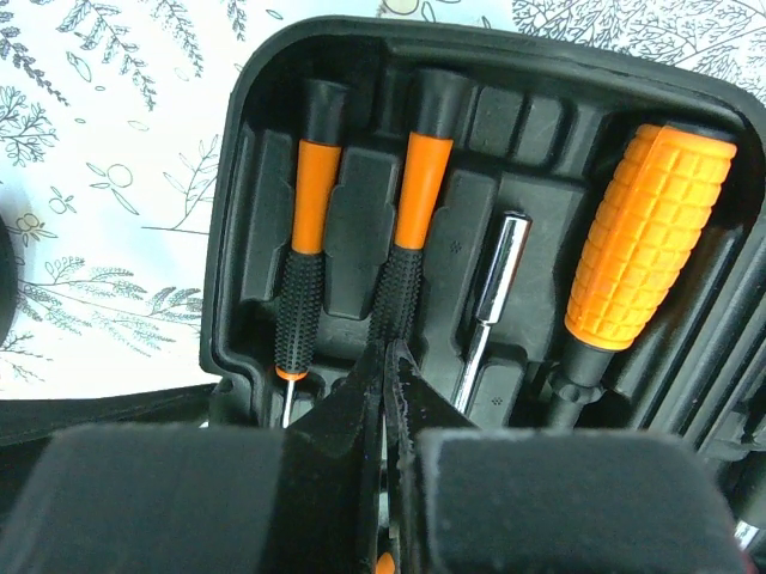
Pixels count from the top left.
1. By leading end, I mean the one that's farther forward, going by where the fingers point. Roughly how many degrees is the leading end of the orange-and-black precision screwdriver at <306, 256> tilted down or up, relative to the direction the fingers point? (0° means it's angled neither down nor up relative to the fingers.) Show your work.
Ends: upper <328, 81>; lower <286, 426>
Axis, lower to upper (right, down, forward): (0.18, -0.90, -0.40)
Fingers: (0.01, -0.76, 0.65)
Result: up by 64°
